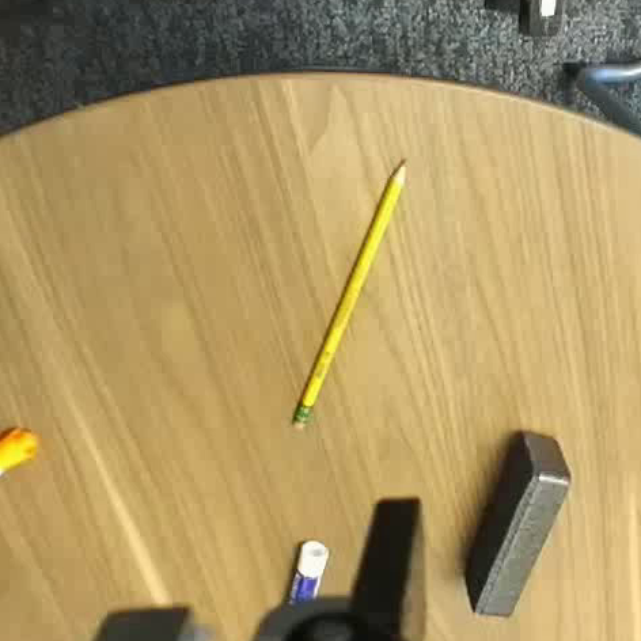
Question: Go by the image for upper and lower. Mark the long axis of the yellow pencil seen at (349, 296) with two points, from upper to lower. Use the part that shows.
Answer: (403, 162) and (296, 427)

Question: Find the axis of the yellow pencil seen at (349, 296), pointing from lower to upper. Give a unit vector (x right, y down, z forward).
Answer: [0.34, -0.86, -0.39]

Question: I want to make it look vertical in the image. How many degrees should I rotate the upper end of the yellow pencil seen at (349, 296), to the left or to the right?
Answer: Turn it 22° left

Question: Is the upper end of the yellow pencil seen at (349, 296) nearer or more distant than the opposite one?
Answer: Nearer

